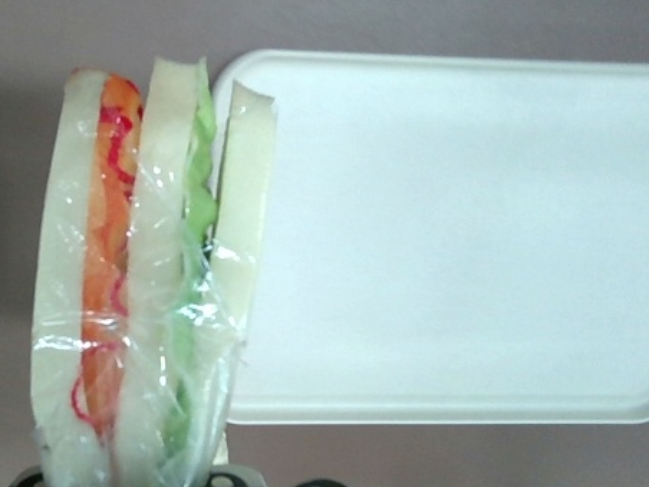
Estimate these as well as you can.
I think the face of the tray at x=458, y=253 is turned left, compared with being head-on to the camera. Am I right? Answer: Nope
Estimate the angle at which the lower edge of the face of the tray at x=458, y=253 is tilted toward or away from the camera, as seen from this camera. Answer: Away by 24°
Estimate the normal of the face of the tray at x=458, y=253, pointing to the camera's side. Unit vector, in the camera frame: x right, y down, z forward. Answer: (0.27, 0.34, -0.90)
